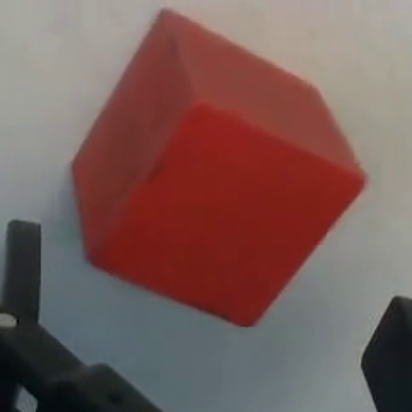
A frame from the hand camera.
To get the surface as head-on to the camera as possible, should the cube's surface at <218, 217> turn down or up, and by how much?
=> turn it up by 33°
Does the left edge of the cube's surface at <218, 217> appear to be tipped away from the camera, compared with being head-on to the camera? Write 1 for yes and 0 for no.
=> 0
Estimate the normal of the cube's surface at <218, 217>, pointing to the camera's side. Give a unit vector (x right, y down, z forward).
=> (0.18, 0.52, -0.83)
